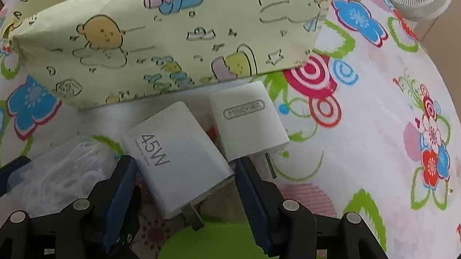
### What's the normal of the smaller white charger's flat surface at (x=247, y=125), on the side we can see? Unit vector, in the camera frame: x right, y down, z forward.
x=0.02, y=-0.25, z=-0.97

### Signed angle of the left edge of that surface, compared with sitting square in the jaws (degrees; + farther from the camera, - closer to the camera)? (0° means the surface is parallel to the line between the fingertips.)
10

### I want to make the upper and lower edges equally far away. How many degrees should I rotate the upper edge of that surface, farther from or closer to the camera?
turn it closer to the camera by 16°

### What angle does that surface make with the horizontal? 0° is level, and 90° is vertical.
7°

